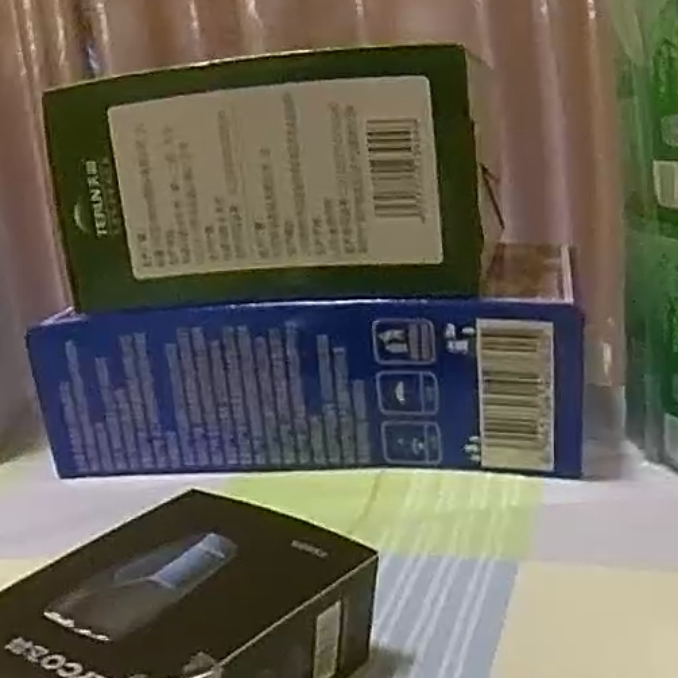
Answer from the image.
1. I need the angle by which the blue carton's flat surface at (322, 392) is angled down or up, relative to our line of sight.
Down by 15 degrees.
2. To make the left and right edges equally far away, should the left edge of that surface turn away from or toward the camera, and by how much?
Turn it toward the camera by 12 degrees.
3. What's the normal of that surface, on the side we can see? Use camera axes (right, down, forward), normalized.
(-0.19, 0.21, -0.96)
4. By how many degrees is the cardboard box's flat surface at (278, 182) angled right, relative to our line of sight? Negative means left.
-14
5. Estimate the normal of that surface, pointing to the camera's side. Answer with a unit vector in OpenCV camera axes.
(-0.18, 0.24, -0.95)
